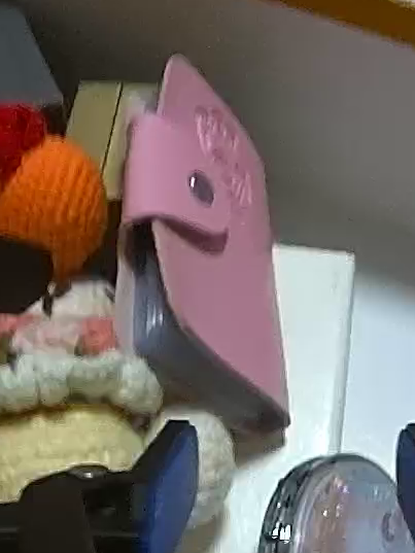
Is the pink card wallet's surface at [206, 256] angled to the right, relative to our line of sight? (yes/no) Yes.
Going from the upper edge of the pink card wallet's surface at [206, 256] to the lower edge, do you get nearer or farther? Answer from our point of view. Nearer.
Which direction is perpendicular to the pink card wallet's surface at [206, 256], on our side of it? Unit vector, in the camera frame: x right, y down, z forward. x=0.84, y=-0.30, z=-0.46
